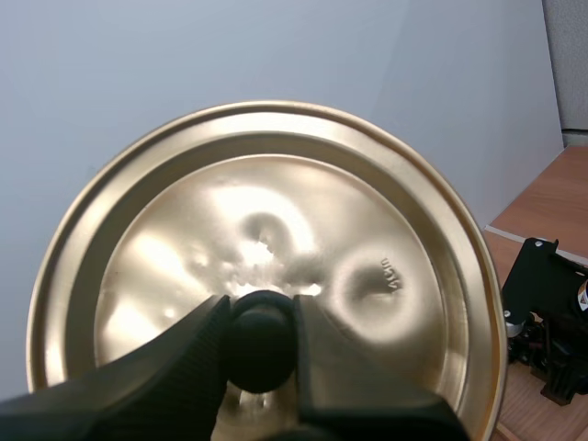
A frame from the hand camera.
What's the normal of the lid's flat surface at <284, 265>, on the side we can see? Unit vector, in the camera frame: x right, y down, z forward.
x=-0.05, y=-0.11, z=-0.99
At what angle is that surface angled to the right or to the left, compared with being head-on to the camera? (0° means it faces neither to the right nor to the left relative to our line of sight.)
To the left by 4°
